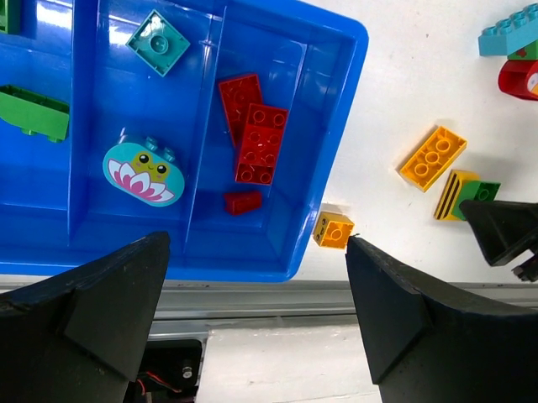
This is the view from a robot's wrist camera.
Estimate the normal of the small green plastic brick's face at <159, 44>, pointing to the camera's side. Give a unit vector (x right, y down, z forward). (0.21, 0.43, -0.88)
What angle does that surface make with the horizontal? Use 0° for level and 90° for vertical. 5°.
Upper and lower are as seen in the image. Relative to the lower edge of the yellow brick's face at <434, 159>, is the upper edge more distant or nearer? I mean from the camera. More distant.
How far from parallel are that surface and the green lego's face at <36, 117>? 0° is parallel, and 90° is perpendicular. 49°.
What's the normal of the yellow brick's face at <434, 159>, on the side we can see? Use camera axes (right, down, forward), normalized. (-0.38, -0.11, -0.92)
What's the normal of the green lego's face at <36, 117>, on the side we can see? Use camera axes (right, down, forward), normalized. (0.24, 0.44, -0.87)
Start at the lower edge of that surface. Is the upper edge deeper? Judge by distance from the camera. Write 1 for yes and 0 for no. 0
